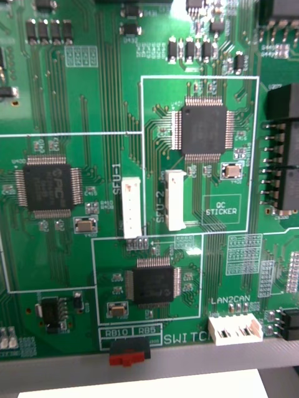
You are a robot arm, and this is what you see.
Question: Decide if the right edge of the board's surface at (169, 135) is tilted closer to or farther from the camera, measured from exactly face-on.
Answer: farther

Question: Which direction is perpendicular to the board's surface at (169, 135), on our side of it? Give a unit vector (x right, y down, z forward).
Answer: [0.10, 0.23, -0.97]

